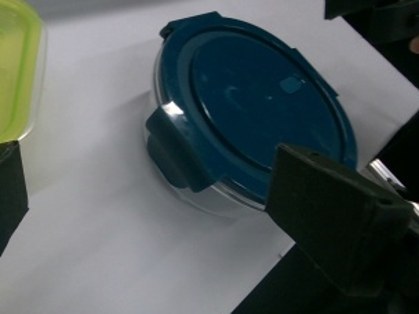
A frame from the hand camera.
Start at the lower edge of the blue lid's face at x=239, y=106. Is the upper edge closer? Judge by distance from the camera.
no
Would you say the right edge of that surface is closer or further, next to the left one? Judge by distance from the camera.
further
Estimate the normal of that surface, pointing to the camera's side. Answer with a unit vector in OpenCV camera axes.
(0.52, -0.45, -0.73)
